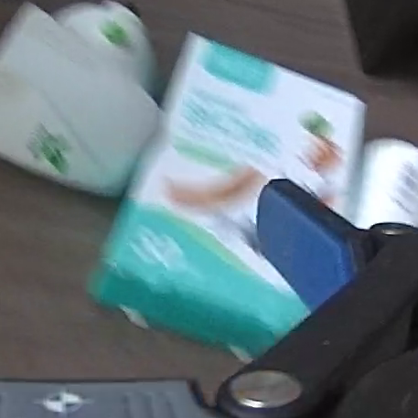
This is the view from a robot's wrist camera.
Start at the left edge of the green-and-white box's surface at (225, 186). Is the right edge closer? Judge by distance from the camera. No
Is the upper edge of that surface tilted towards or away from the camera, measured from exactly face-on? Away
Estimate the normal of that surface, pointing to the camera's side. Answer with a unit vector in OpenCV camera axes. [0.29, -0.46, -0.84]
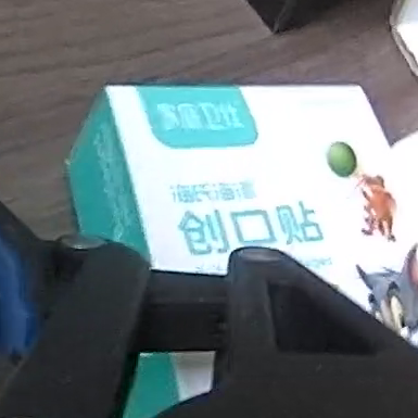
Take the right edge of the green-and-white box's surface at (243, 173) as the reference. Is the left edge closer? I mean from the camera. Yes
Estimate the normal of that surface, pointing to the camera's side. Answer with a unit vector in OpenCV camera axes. [0.40, -0.53, -0.75]
